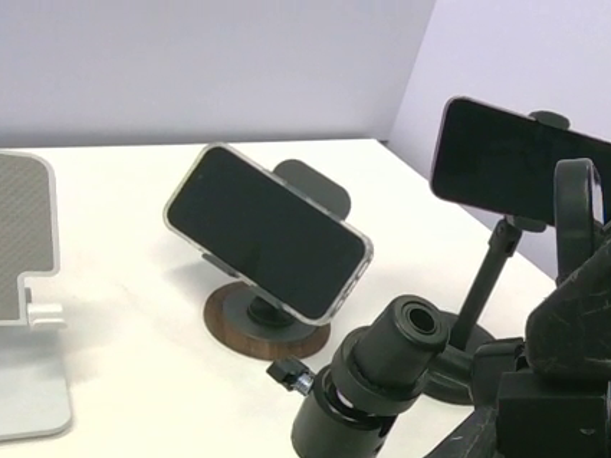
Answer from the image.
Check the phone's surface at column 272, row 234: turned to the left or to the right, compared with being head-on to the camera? left
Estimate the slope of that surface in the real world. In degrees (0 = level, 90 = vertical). 59°
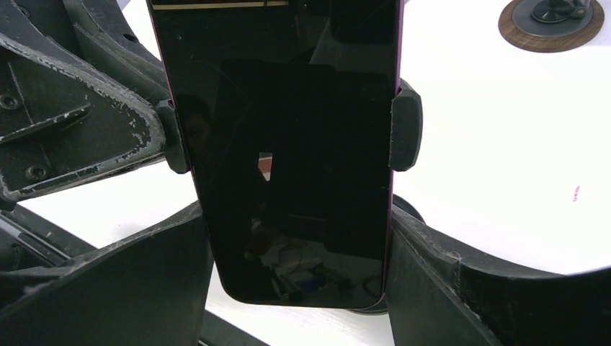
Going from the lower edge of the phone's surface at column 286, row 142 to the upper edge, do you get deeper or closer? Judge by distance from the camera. closer
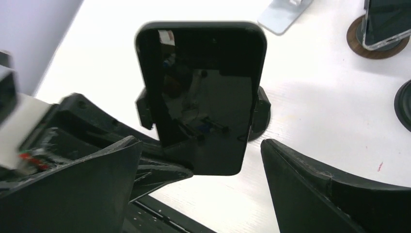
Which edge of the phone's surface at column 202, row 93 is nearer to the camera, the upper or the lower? the upper edge
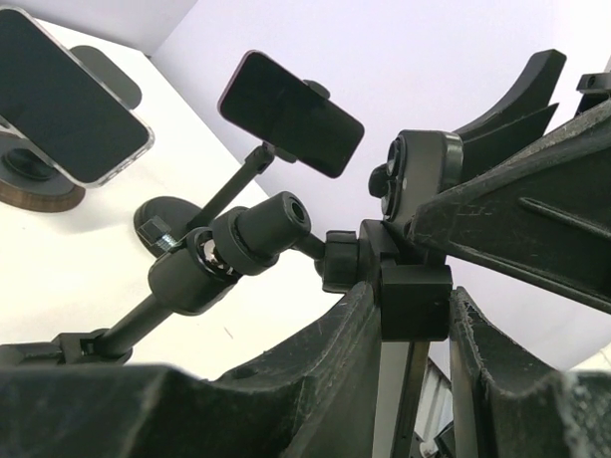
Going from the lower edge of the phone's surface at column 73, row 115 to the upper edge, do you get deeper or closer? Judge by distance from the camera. deeper
